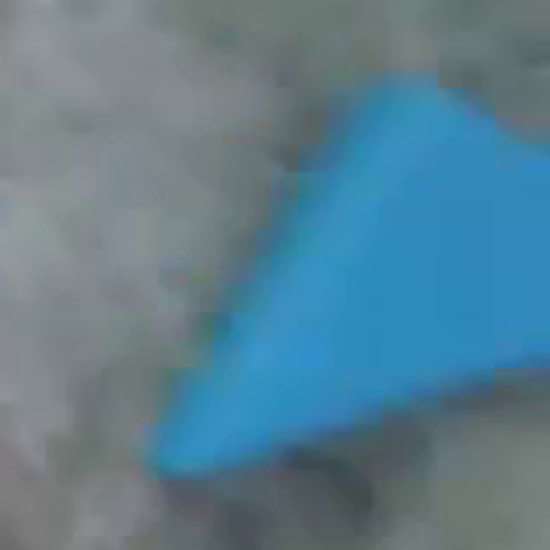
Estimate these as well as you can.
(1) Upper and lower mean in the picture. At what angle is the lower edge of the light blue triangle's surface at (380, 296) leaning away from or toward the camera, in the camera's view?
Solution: away by 2°
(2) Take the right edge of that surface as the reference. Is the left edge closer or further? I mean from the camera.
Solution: closer
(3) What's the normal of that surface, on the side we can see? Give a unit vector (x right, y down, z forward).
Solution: (0.41, 0.02, -0.91)
